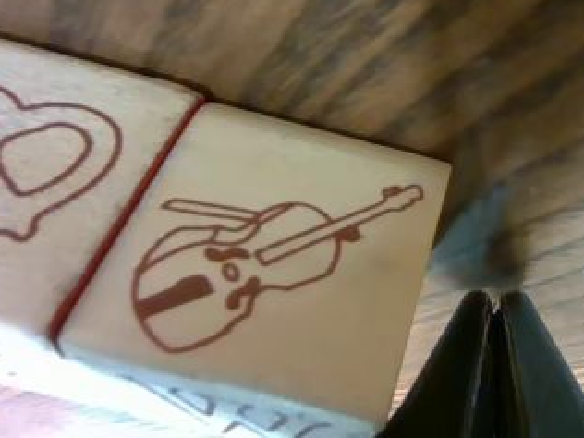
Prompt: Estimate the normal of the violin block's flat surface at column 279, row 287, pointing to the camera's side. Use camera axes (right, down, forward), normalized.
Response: x=-0.12, y=-0.27, z=-0.96

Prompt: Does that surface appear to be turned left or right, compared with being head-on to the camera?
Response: Left

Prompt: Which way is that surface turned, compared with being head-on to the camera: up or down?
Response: Up

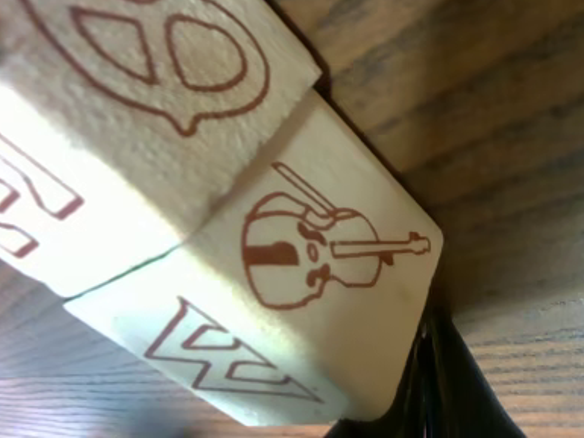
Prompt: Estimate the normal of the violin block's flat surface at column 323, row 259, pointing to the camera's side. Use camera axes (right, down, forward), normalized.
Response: x=0.55, y=-0.22, z=-0.81

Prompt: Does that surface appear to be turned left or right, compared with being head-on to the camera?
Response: Right

